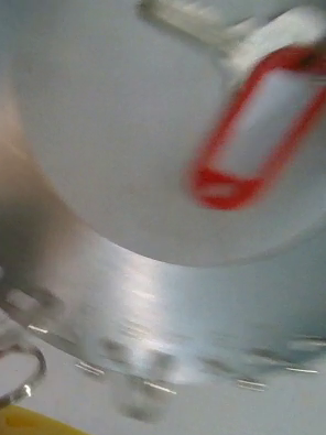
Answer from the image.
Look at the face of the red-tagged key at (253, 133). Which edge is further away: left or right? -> The right edge
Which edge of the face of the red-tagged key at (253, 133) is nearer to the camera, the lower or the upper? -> The upper edge
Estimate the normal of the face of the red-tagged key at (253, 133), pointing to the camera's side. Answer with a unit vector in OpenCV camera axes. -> x=0.19, y=0.34, z=-0.92
